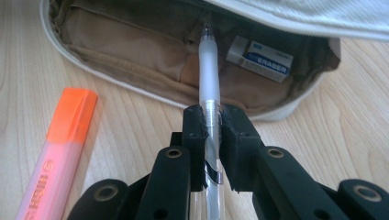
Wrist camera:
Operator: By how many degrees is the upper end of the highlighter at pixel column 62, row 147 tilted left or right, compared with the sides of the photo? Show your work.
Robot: Ends: upper column 79, row 87; lower column 41, row 219
Result: 16 deg right
